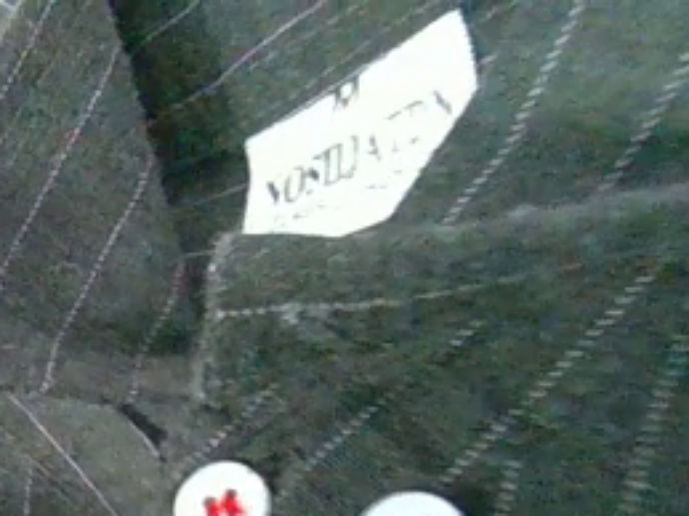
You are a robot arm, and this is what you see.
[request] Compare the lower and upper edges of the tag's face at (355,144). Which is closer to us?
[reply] lower
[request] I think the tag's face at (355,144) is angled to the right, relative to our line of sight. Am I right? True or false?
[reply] false
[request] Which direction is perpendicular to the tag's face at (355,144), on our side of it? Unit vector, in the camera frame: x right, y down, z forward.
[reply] x=-0.55, y=-0.46, z=-0.70
